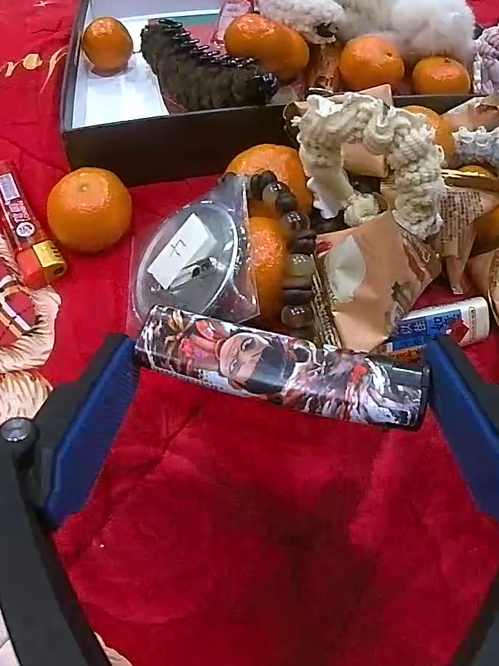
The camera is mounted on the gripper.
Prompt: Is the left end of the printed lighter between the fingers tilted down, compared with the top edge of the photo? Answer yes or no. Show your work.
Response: Ends: left [139, 329]; right [428, 403]
Result: no

